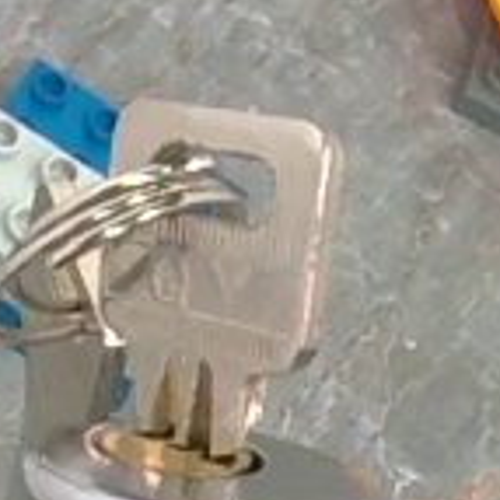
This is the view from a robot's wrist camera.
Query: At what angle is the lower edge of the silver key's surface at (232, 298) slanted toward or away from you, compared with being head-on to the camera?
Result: toward me by 6°
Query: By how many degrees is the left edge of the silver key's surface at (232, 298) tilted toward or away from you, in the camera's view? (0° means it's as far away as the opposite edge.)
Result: away from me by 9°
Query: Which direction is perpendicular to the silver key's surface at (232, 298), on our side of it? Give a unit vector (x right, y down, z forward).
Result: x=-0.15, y=-0.13, z=-0.98
